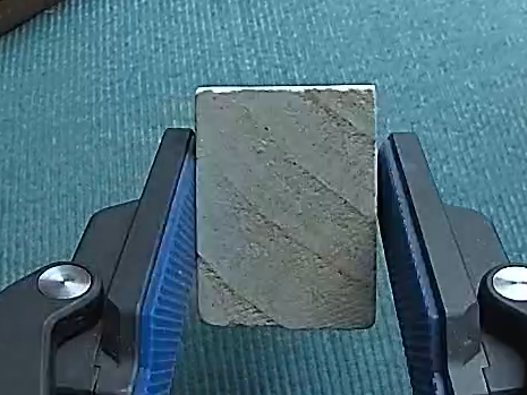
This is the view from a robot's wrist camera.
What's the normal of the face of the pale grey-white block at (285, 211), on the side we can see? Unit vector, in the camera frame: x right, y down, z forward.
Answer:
[-0.11, 0.10, -0.99]
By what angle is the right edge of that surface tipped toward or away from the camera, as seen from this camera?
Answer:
toward the camera by 4°
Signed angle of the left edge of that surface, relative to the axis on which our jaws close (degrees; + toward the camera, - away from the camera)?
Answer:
-5
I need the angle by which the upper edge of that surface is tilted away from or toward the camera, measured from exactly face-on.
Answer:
toward the camera by 7°
